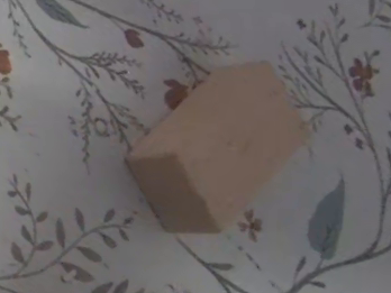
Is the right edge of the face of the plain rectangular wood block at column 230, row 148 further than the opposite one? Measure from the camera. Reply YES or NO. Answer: YES
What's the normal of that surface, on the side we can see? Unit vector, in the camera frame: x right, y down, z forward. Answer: (0.84, -0.12, -0.52)
